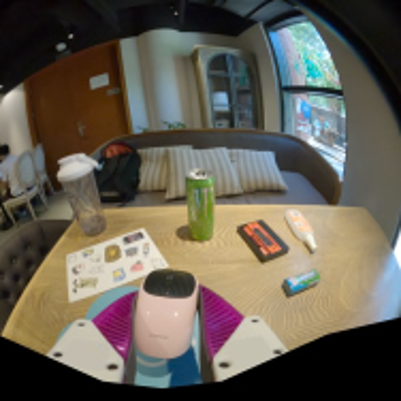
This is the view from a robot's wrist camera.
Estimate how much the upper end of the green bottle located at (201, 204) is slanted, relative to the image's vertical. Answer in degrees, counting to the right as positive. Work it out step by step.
Ends: upper (199, 169); lower (201, 240)
Result: -1

